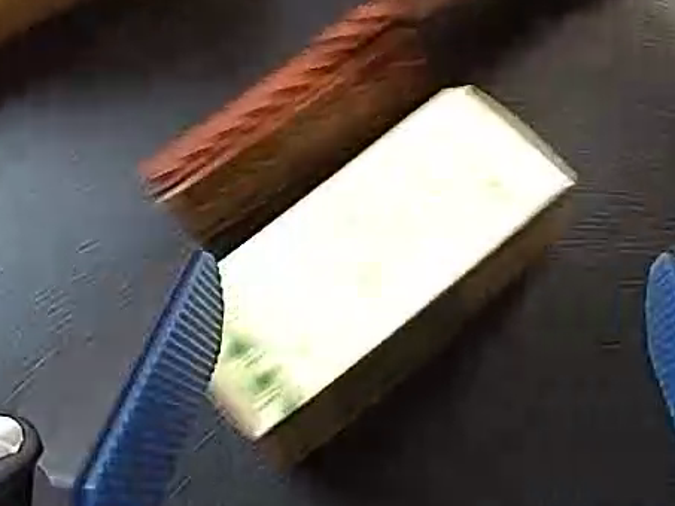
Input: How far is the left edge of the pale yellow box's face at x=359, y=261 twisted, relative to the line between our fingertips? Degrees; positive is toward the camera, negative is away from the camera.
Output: 0
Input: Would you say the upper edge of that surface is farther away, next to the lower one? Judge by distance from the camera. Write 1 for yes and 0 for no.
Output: 1
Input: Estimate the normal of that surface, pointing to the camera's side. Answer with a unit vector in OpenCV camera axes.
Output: (-0.08, -0.34, -0.94)
